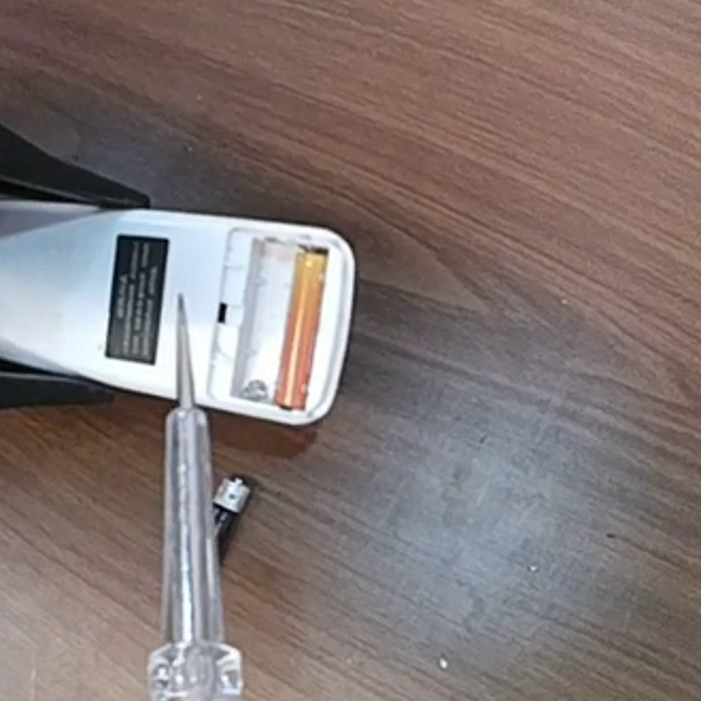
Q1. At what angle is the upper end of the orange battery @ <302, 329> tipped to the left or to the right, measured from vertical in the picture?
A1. To the right by 9 degrees.

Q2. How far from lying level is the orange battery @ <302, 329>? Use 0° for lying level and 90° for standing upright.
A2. 19 degrees.

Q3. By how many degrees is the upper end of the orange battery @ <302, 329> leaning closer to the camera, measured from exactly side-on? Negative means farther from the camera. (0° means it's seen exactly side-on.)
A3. 1

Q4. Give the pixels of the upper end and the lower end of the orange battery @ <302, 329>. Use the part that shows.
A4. <314, 249> and <288, 409>

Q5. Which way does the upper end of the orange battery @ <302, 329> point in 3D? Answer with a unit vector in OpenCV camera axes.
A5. (0.17, -0.98, -0.03)

